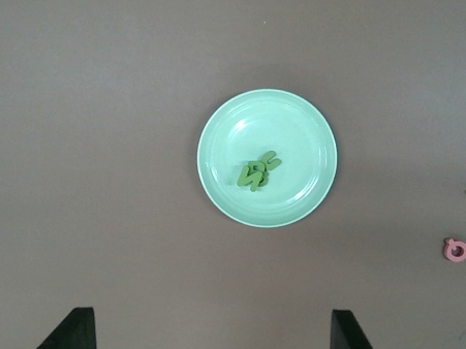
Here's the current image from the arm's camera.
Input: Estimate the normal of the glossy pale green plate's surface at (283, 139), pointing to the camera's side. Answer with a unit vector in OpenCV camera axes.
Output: (-0.06, 0.13, -0.99)
